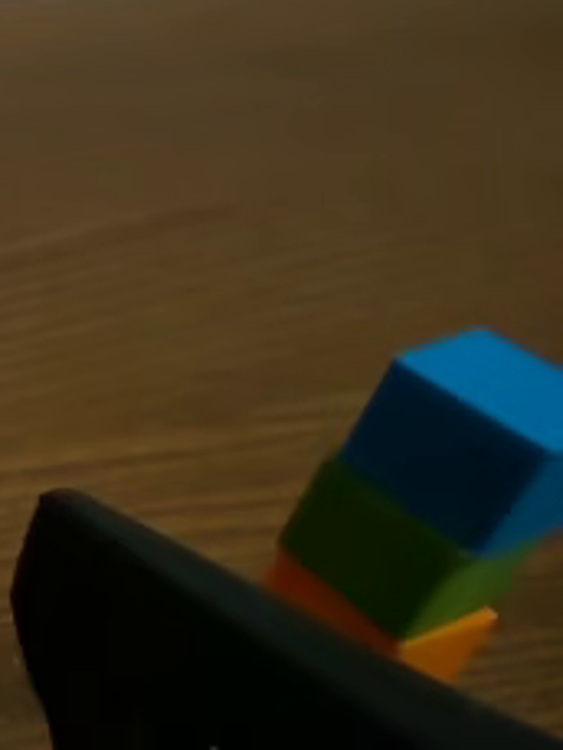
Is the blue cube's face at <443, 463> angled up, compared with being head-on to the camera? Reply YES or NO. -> NO
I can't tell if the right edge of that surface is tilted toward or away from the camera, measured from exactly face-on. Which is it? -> toward the camera
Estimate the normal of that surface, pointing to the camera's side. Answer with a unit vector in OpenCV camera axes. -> (-0.45, 0.21, -0.87)
